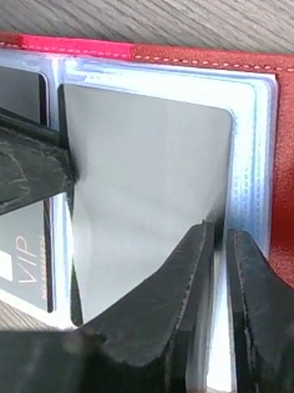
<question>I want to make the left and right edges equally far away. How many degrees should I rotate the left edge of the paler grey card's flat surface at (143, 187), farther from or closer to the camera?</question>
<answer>Turn it 36° closer to the camera</answer>
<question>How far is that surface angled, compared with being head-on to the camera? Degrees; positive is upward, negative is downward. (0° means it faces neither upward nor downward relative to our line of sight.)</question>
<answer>-16</answer>
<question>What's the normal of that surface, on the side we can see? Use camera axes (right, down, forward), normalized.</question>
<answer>(-0.57, 0.24, -0.79)</answer>
